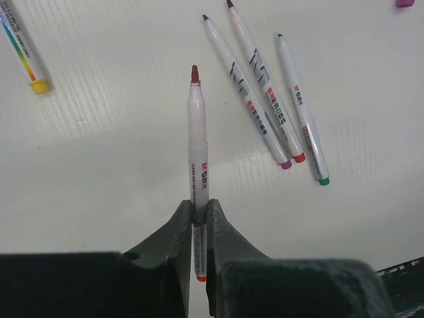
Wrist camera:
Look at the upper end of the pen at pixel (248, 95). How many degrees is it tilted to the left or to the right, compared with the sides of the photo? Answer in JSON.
{"direction": "left", "degrees": 29}
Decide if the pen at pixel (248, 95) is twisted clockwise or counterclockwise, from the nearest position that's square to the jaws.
CCW
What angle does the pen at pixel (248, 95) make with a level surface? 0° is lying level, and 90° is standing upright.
3 degrees
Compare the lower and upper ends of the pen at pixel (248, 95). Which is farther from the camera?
lower
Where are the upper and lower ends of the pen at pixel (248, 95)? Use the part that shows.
(204, 15) and (287, 168)
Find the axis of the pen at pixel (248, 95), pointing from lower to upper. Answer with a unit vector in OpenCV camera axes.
x=-0.52, y=-0.81, z=-0.28
